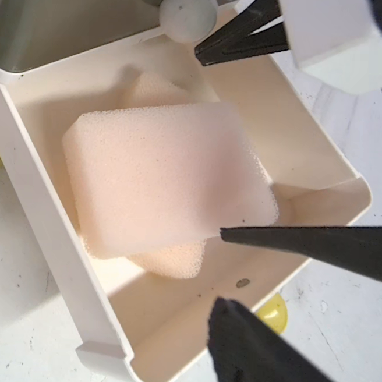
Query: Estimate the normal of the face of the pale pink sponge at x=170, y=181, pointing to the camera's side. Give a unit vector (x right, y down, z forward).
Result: (0.56, -0.25, -0.79)
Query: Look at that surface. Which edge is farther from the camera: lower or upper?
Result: Upper
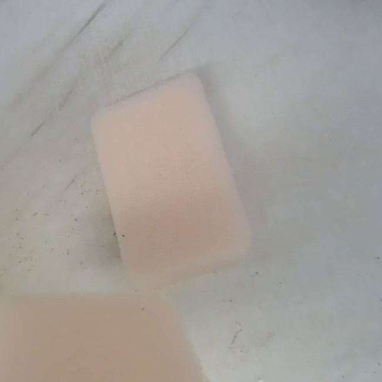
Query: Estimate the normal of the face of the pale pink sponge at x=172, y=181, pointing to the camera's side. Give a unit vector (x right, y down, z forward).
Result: (-0.07, -0.46, -0.88)
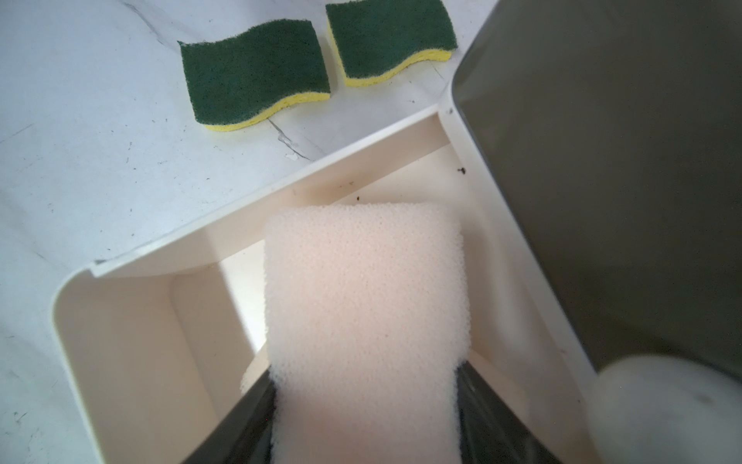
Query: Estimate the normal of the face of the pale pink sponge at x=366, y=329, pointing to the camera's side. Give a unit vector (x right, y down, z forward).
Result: (0.04, -0.13, -0.99)
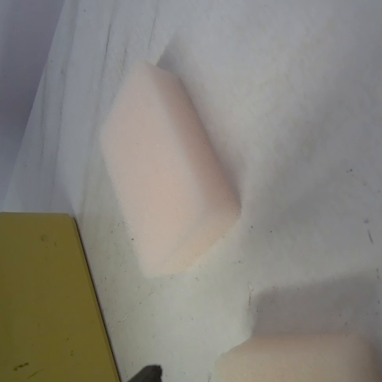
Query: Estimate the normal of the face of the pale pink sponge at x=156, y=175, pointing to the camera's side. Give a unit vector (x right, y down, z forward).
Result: (-0.77, -0.06, -0.63)
